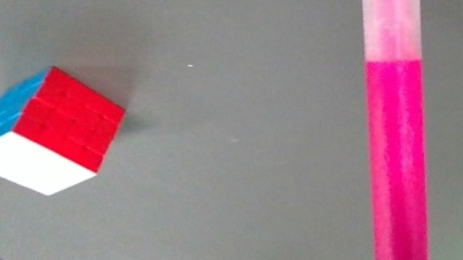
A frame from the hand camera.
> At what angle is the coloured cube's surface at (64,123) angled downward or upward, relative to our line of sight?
20 deg upward
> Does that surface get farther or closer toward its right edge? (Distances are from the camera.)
farther
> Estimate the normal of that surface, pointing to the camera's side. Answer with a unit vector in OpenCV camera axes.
x=0.66, y=-0.30, z=-0.69
